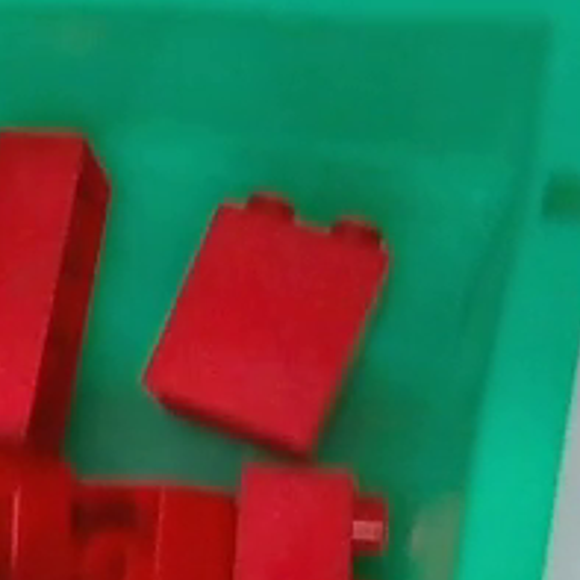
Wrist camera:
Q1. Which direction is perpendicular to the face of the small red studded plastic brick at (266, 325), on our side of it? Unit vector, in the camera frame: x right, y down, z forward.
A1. x=-0.01, y=-0.25, z=-0.97

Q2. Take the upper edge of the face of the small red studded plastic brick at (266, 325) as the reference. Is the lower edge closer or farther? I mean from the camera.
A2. closer

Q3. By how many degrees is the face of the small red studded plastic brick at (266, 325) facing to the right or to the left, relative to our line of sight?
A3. 2 deg left

